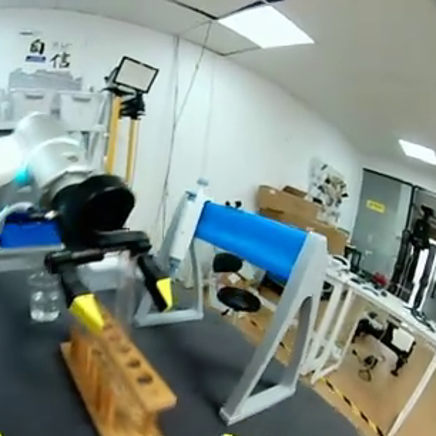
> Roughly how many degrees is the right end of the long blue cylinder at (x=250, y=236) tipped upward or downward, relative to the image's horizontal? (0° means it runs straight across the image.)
Down by 21 deg.
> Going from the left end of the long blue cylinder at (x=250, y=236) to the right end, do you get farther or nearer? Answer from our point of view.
Nearer.
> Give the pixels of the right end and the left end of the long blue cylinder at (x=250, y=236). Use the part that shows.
(x=299, y=257) and (x=199, y=219)
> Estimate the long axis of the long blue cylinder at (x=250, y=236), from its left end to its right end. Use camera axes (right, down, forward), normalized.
x=0.66, y=0.19, z=-0.73
